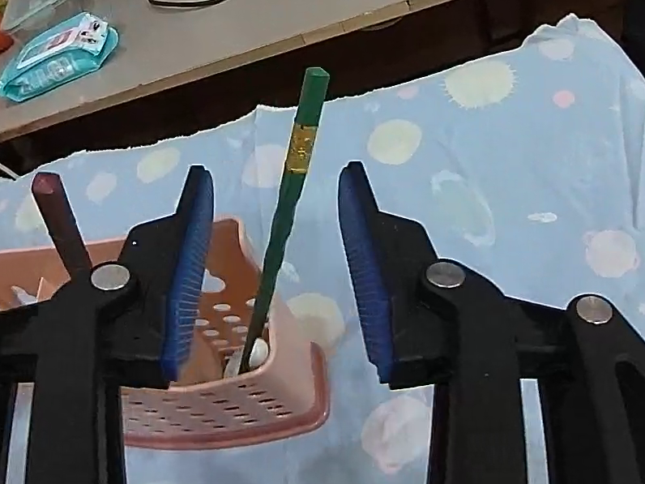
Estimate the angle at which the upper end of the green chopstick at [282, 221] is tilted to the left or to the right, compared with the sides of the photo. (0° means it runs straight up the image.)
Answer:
To the right by 14 degrees.
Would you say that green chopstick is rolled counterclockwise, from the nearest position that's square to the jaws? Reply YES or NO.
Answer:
NO
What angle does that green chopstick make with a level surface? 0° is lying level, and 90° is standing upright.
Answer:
54 degrees.
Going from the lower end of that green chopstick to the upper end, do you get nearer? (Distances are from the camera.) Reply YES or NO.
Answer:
YES
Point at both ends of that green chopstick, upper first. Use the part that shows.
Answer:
[318, 67] and [243, 373]
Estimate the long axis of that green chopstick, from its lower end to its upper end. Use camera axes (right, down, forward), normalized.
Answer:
x=0.23, y=-0.78, z=-0.58
